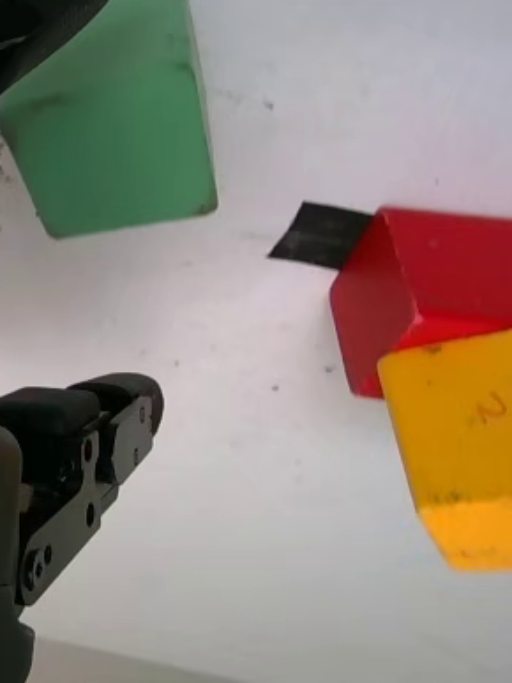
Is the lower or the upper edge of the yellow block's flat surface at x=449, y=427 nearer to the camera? The lower edge
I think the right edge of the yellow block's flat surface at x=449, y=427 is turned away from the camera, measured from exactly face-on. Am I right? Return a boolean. False
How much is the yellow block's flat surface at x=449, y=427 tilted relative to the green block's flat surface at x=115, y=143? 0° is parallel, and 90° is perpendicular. 86°
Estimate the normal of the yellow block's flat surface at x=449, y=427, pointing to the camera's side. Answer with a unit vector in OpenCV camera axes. [-0.34, -0.50, -0.79]
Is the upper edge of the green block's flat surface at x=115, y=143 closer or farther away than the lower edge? Closer
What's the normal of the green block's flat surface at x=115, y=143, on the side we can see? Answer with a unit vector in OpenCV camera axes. [0.10, 0.77, -0.63]
